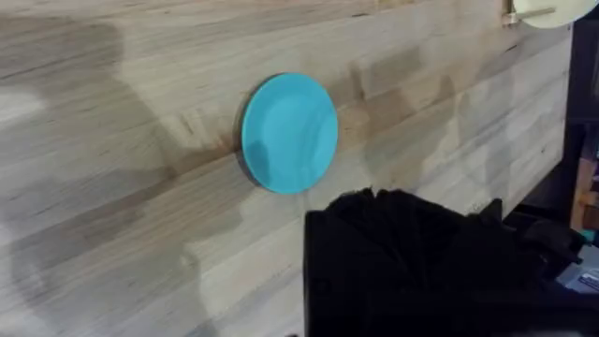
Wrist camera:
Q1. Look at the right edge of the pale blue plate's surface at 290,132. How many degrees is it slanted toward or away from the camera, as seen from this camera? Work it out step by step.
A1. Normal (right, down, forward): [0.62, 0.15, -0.77]
Result: away by 37 degrees

